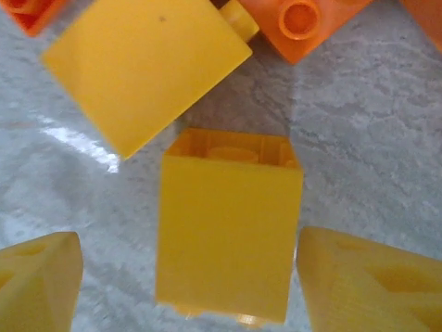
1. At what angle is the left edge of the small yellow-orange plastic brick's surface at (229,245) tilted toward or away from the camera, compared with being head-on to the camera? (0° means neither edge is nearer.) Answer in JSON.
{"direction": "away", "degrees": 5}
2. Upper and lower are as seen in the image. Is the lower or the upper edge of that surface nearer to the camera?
Upper
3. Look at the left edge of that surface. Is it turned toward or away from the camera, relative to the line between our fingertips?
Away
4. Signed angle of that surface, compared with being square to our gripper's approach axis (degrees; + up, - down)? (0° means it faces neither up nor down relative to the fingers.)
17
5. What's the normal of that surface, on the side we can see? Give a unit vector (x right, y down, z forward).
(-0.09, 0.30, -0.95)
